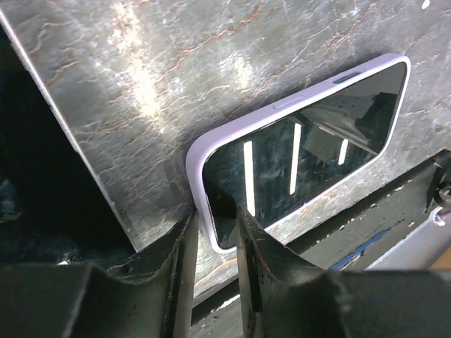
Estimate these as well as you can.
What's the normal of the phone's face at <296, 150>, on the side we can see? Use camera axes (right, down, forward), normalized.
x=0.55, y=0.46, z=-0.70
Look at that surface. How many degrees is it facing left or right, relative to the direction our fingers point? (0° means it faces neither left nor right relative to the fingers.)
33° right
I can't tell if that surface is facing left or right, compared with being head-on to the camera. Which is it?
right
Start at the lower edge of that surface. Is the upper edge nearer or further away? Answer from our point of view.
nearer
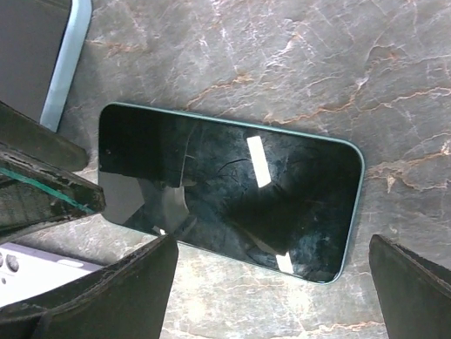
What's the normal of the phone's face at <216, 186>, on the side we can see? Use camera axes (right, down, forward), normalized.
x=-0.46, y=0.14, z=-0.88
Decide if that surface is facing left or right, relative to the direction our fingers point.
left
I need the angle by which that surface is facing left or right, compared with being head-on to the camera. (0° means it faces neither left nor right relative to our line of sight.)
29° left
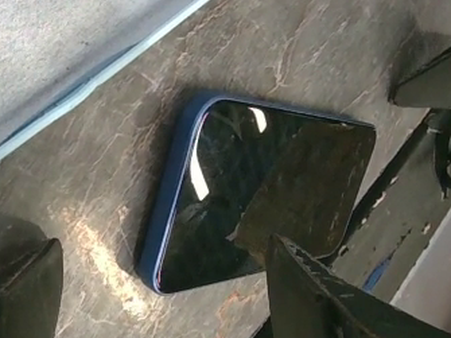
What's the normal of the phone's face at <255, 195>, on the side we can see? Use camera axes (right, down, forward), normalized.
x=0.77, y=0.32, z=-0.56
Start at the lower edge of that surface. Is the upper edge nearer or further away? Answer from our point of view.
nearer
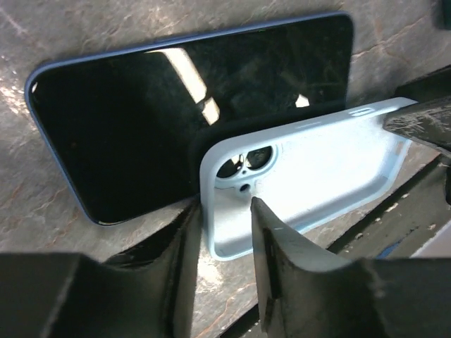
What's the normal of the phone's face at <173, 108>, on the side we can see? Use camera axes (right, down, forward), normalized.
x=0.44, y=0.44, z=-0.79
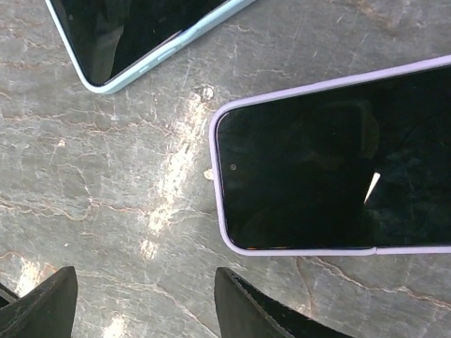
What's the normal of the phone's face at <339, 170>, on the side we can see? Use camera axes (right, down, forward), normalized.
x=-0.24, y=0.08, z=-0.97
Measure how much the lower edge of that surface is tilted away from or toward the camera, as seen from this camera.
5° away
